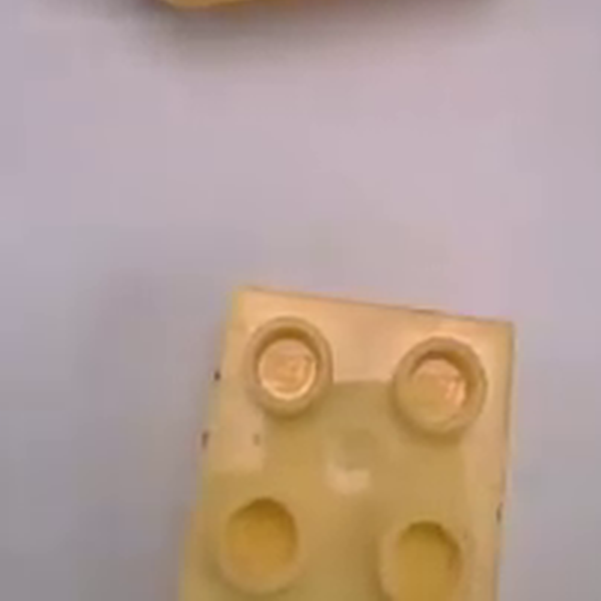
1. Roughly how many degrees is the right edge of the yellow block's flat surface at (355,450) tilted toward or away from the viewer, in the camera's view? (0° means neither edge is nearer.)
0°
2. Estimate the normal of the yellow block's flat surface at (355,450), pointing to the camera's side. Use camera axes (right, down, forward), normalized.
x=-0.04, y=-0.10, z=-0.99
